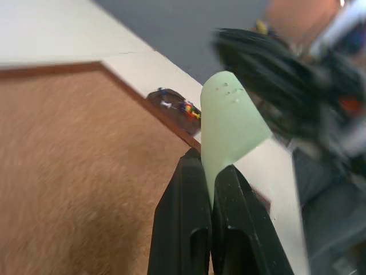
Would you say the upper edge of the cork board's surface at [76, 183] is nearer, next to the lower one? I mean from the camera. No
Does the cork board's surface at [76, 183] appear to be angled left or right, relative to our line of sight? Right
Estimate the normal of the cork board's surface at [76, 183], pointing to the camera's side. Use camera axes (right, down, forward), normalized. (0.53, -0.69, -0.49)
